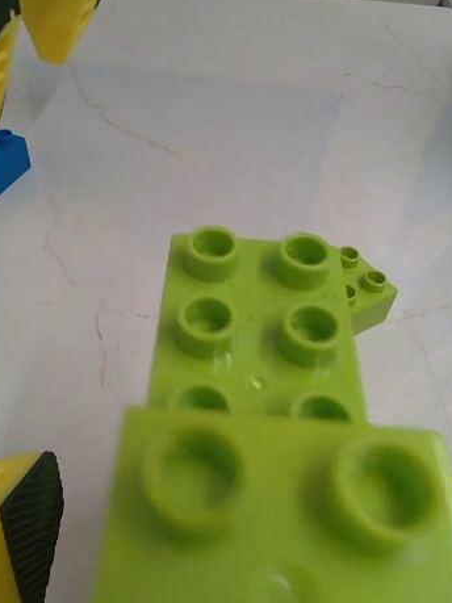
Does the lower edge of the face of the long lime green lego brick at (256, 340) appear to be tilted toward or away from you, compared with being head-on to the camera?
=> Toward
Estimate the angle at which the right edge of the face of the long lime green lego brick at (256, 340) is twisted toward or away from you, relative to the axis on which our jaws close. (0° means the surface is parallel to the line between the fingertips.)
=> Away by 2°
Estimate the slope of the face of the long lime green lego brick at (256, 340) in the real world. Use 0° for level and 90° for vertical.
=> 2°
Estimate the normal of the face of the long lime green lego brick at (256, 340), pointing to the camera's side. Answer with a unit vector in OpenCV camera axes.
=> [0.06, -0.66, -0.74]
